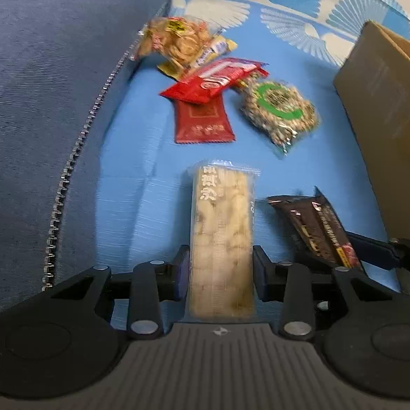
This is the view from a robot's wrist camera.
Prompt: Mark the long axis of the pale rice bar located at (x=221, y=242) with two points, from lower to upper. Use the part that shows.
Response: (x=217, y=322) and (x=225, y=162)

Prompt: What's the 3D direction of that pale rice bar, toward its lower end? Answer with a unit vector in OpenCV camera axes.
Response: x=-0.08, y=0.88, z=-0.47

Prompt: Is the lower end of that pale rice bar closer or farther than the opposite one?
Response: Closer

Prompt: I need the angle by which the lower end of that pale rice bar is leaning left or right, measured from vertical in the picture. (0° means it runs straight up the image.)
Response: 3° left

